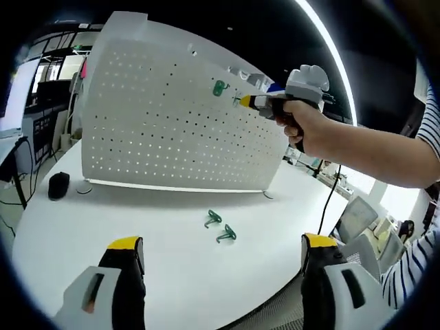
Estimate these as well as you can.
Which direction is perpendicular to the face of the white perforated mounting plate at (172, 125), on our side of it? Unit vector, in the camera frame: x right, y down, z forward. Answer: (0.45, 0.43, -0.78)
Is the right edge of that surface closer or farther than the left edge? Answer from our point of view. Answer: Farther.
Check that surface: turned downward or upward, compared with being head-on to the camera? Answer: Down.
